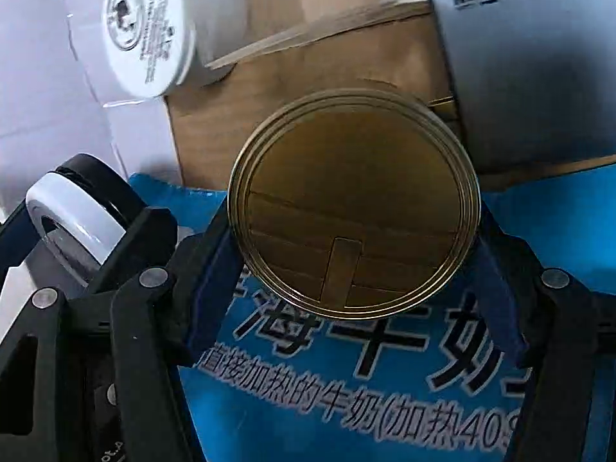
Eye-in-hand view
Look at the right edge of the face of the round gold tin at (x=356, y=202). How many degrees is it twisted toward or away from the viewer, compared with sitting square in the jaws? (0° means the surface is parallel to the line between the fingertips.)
6° toward.

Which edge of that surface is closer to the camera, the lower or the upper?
Upper.

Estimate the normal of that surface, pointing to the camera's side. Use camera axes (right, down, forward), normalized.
(-0.21, 0.37, -0.90)

